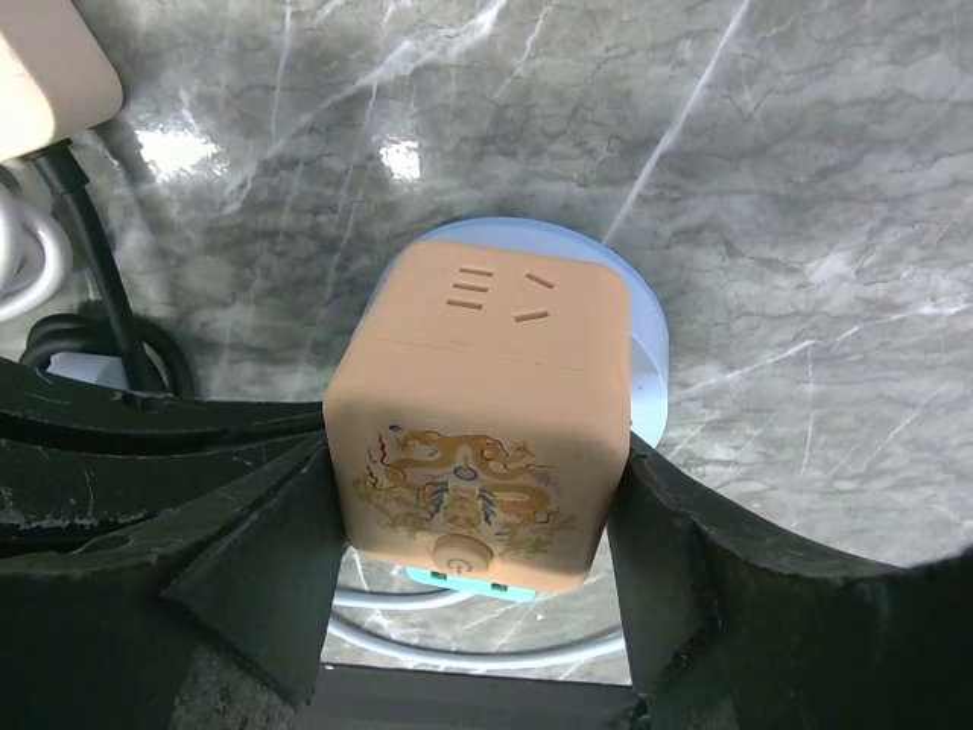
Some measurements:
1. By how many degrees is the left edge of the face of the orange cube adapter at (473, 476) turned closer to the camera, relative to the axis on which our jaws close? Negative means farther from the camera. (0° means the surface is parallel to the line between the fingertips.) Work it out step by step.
Normal (right, down, forward): [-0.20, 0.52, -0.83]
Line between the fingertips: [1.00, 0.00, -0.03]
Result: -10
